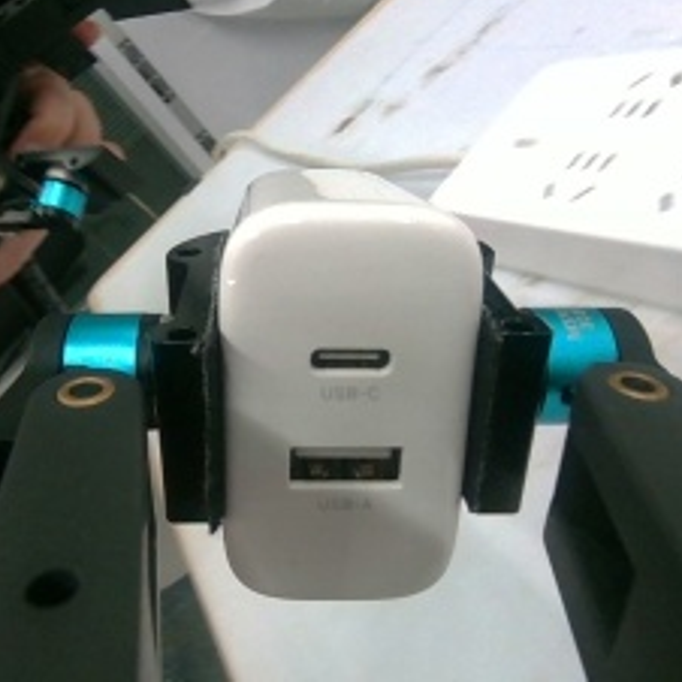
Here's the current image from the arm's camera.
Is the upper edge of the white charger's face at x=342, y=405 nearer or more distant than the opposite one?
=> nearer
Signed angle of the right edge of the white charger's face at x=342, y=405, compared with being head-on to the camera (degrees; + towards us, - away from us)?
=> -6
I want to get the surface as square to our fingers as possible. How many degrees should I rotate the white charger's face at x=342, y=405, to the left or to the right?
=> turn it 1° right
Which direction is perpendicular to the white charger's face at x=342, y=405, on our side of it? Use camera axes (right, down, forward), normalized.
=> x=0.09, y=0.31, z=-0.95
